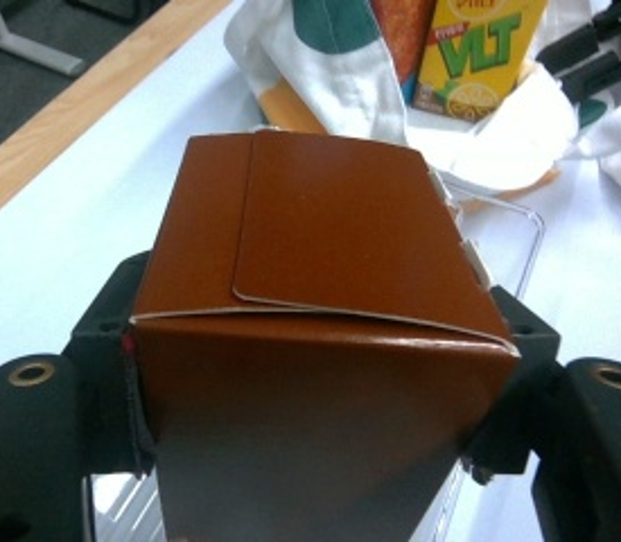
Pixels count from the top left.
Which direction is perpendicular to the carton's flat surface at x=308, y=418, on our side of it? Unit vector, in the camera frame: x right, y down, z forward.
x=0.06, y=0.58, z=-0.81
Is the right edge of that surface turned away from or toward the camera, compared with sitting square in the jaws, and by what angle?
toward the camera by 2°
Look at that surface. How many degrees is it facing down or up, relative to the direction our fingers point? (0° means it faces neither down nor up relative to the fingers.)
down by 17°
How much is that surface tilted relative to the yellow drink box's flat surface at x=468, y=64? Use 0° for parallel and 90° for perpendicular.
31°
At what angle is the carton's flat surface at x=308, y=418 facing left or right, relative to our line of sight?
right by 4°
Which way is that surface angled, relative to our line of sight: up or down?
down
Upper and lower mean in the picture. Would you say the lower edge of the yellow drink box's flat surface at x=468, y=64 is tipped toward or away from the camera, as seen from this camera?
away from the camera
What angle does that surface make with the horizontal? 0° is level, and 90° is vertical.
88°
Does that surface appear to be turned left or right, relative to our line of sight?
left
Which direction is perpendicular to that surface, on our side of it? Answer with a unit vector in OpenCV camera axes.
x=-0.38, y=0.74, z=-0.55
